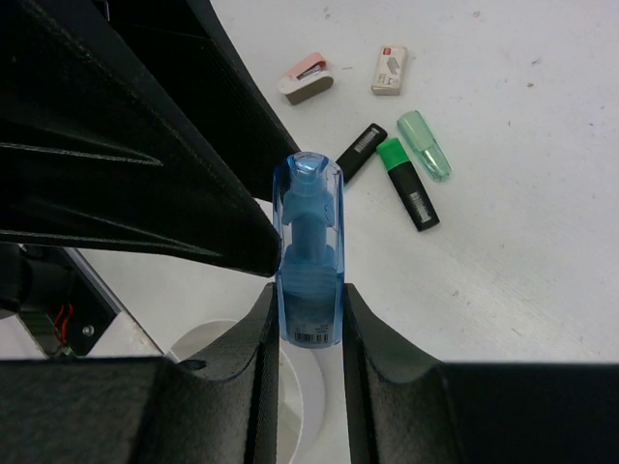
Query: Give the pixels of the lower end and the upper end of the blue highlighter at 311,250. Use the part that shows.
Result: 310,348 and 312,152
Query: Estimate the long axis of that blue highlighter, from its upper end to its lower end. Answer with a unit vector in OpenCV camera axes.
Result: x=-0.01, y=0.85, z=0.53
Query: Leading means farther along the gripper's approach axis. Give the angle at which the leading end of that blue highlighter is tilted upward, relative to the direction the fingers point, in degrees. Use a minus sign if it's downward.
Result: 73
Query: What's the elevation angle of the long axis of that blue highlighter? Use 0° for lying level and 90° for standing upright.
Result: 43 degrees
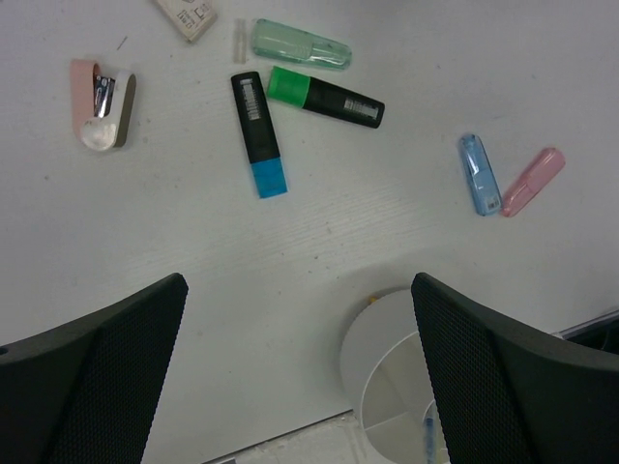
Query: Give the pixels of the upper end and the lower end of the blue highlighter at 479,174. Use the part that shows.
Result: 467,134 and 491,215
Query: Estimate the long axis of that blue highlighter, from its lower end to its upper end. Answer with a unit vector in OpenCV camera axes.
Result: x=-0.39, y=-0.89, z=-0.24
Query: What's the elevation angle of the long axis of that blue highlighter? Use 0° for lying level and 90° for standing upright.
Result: 3 degrees
